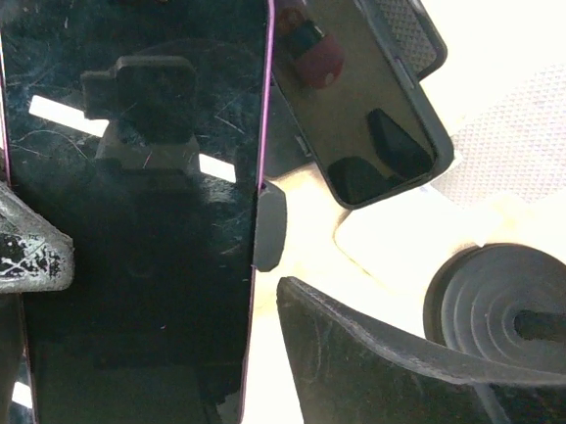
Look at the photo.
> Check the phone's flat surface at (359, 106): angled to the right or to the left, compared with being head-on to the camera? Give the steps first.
Normal (right, down, forward): [-0.69, 0.34, -0.64]
Result: To the left.
